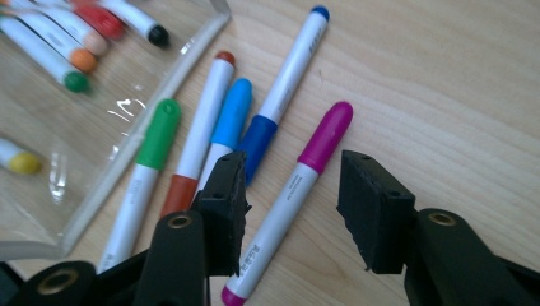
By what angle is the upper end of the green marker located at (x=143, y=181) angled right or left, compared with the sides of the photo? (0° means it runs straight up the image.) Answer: right by 20 deg
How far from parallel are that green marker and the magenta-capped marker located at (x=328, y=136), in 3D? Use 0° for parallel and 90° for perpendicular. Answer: 18 deg
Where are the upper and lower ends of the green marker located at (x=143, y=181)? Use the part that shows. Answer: (x=173, y=100) and (x=110, y=273)
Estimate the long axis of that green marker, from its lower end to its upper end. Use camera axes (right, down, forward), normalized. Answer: x=0.26, y=-0.94, z=0.20
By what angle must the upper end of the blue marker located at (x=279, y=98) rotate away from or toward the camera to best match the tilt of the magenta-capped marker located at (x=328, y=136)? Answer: turn it toward the camera by 5 deg
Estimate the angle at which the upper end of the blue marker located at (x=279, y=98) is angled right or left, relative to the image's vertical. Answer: right by 27 deg
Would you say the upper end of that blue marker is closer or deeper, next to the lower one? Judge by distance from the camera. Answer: deeper
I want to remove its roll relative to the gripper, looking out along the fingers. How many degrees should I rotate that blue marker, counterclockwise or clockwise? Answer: turn it counterclockwise by 29 deg
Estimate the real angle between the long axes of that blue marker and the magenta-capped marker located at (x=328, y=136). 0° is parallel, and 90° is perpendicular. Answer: 8 deg
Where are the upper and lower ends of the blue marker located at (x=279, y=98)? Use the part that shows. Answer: (x=325, y=8) and (x=238, y=178)
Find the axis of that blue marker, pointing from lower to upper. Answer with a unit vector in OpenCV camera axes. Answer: x=0.43, y=-0.88, z=0.20
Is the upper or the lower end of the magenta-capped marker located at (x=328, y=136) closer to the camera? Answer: the lower end
